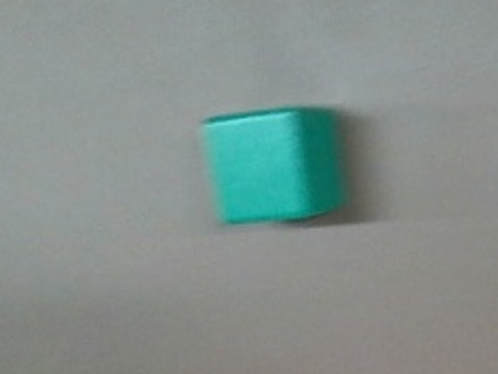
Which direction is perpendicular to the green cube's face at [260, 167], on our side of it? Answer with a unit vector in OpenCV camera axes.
x=-0.45, y=0.06, z=-0.89

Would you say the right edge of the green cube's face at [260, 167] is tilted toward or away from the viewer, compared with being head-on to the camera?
toward the viewer

